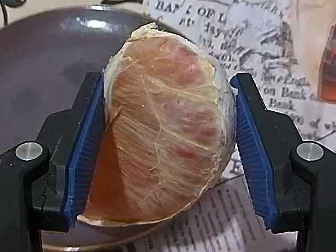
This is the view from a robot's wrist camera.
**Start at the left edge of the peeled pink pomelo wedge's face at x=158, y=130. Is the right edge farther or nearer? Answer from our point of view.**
Nearer.

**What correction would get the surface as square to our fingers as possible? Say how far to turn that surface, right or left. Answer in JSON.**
{"turn": "right", "degrees": 10}

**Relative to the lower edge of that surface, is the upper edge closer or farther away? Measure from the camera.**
Closer.

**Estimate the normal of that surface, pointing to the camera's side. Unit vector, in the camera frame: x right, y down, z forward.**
x=-0.16, y=0.20, z=-0.97

